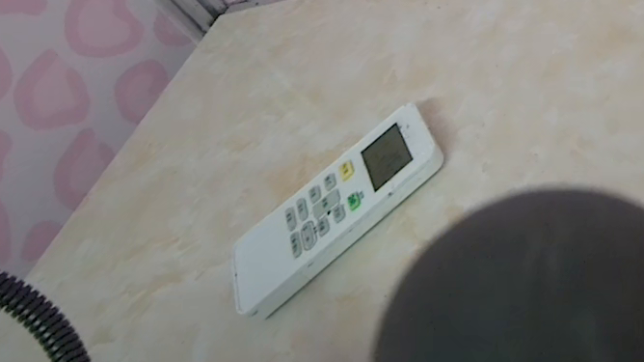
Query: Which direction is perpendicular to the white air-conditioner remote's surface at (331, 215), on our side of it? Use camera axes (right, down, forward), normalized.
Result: [-0.59, -0.53, -0.61]
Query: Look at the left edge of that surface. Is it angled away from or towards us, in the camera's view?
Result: away from us
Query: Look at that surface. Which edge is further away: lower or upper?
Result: the upper edge
